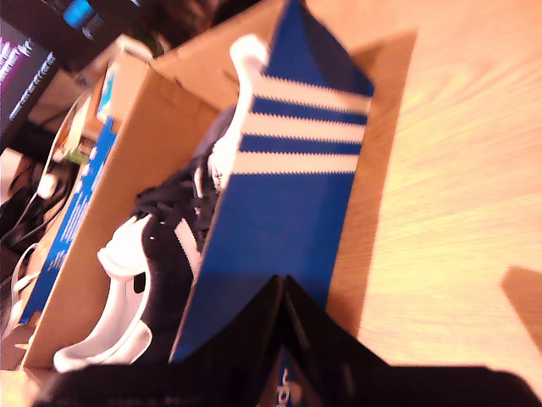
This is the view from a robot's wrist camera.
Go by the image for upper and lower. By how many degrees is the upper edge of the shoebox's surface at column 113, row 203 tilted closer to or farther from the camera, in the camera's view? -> 2° closer to the camera
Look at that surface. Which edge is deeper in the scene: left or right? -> the right edge
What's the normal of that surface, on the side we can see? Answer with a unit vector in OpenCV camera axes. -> x=0.72, y=0.04, z=-0.70
